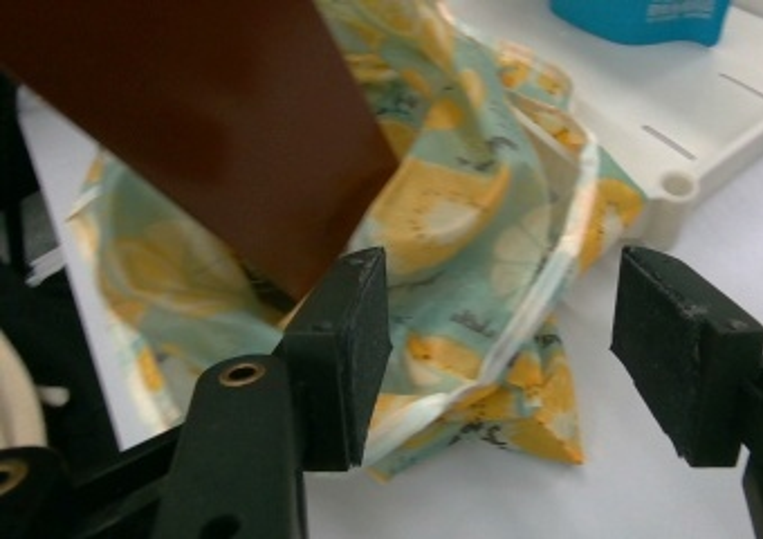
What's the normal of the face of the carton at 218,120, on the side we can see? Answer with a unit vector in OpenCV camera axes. [0.50, 0.55, -0.67]
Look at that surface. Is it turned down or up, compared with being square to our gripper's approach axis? Down.
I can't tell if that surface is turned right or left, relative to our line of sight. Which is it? Right.
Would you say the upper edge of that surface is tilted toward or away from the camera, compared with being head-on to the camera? Toward.
